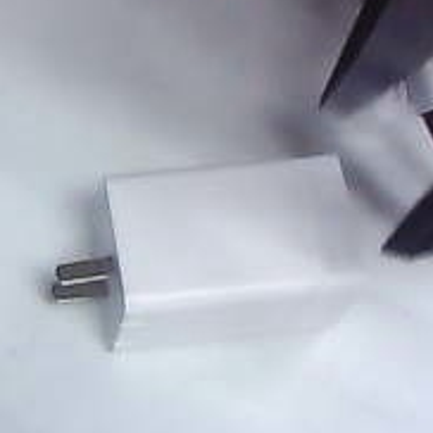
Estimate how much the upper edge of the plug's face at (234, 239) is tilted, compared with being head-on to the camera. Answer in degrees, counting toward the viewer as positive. -30
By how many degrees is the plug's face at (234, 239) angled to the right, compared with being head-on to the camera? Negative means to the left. 14
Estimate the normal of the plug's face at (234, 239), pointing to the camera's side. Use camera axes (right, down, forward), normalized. [0.19, -0.51, -0.84]
